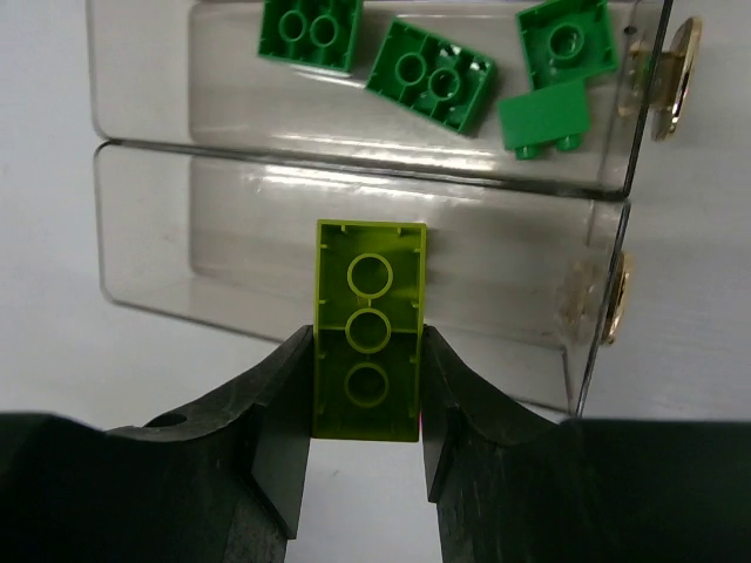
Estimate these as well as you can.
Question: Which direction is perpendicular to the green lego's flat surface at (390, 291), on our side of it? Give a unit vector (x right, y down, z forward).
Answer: (-0.03, -0.03, -1.00)

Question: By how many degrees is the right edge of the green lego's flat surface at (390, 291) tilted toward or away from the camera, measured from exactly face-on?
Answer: 0°.

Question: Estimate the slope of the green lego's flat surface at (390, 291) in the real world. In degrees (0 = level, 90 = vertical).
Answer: 23°.

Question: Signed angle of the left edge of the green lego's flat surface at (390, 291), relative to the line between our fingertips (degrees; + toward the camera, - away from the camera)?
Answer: 0

